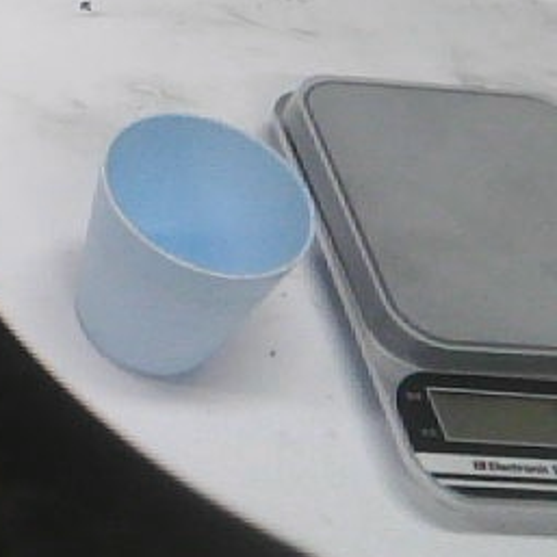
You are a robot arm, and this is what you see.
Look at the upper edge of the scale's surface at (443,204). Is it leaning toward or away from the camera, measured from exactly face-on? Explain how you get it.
Normal (right, down, forward): x=0.34, y=-0.58, z=-0.74
Result: Away from the camera
